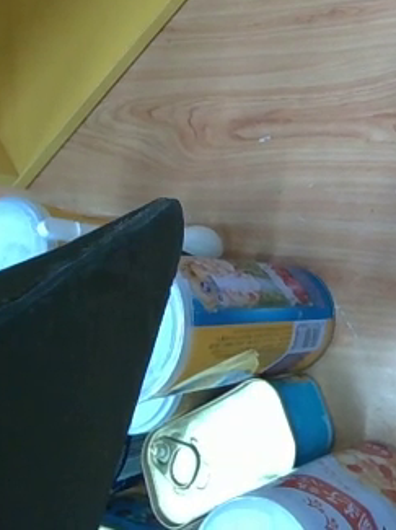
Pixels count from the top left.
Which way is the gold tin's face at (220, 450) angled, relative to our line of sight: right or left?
Left.
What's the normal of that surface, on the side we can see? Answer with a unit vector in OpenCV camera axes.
(-0.61, -0.02, -0.79)
